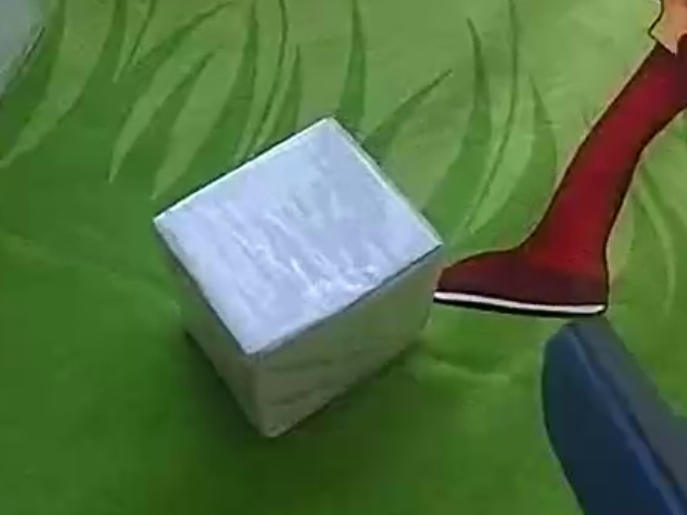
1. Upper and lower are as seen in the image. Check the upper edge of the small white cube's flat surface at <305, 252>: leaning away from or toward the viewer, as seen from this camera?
Away.
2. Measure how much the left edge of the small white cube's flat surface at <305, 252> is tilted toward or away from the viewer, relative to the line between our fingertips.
Away by 4 degrees.
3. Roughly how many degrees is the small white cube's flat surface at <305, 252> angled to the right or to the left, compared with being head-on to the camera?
0 degrees.
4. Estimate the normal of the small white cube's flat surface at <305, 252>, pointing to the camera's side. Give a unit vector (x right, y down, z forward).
(0.04, -0.47, -0.88)
